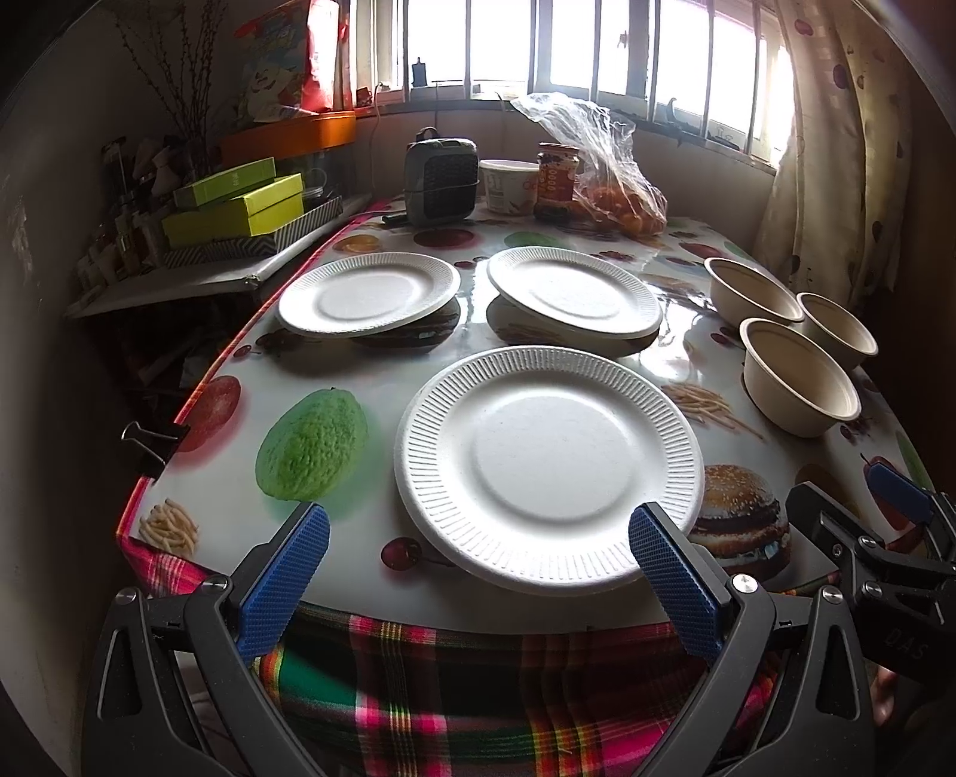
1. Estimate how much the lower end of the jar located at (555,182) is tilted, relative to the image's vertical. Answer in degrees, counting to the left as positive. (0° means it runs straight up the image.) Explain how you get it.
Ends: lower (551,221); upper (559,144)
Result: 6
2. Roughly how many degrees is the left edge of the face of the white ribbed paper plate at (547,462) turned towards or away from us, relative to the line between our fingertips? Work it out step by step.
Normal (right, down, forward): [0.01, -0.74, -0.67]
Line between the fingertips: [1.00, 0.01, 0.02]
Result: Away by 1°
